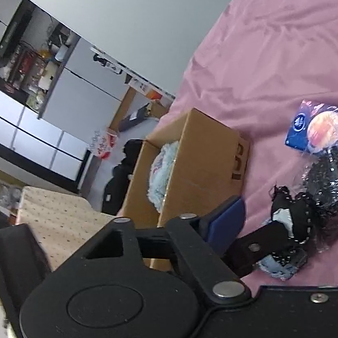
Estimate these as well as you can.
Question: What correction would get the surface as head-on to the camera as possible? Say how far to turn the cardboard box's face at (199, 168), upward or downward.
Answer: Turn it 14° downward

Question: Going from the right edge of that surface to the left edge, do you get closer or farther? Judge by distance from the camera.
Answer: Closer

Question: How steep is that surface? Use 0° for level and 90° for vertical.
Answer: 84°

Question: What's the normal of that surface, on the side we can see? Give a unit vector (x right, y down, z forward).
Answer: (0.38, -0.21, -0.90)

